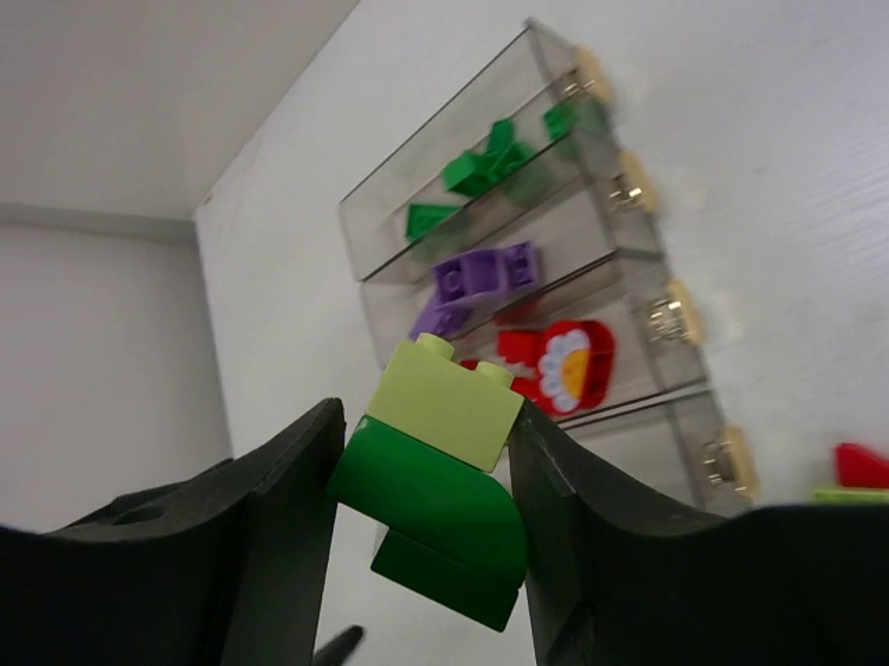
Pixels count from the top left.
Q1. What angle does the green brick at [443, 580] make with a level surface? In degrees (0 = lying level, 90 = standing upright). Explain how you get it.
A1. Ends: left [379, 548]; right [510, 613]
Axis, right to left (right, down, forward): (-0.91, -0.38, 0.17)
Up: (-0.70, 0.02, -0.72)
Result: 30°.

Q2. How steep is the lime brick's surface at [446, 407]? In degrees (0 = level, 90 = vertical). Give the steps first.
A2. Normal (right, down, forward): (0.11, -0.41, -0.90)
Up: (-0.70, 0.02, -0.72)
Result: 56°.

